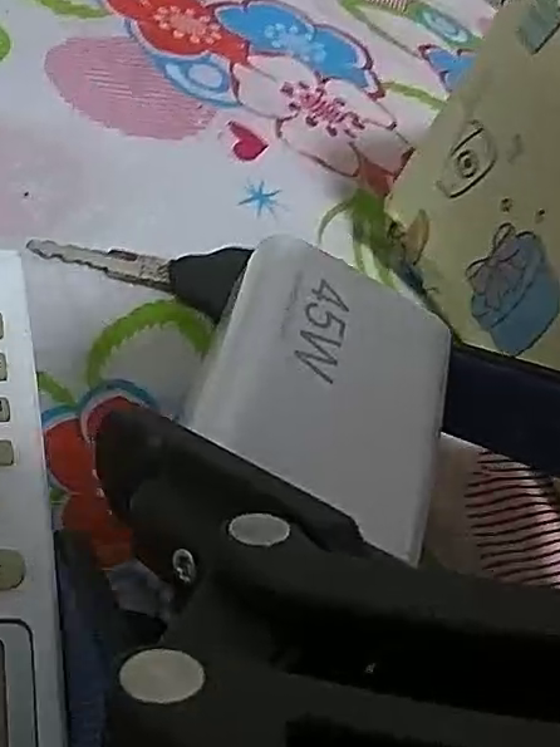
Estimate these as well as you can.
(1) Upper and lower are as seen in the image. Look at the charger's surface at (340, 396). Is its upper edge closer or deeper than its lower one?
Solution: Deeper
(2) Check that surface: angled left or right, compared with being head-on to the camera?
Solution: Right
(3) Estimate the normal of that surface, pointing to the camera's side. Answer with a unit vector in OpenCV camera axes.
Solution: (0.42, -0.52, -0.74)
